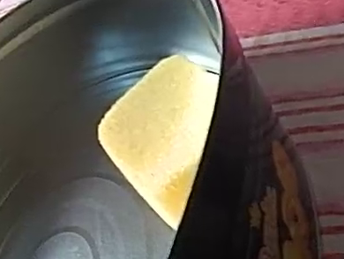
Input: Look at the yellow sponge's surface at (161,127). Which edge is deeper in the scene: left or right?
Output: Left
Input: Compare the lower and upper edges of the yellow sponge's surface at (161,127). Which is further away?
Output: Upper
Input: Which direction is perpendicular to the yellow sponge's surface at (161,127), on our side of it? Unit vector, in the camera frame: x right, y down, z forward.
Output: [-0.52, -0.63, -0.57]
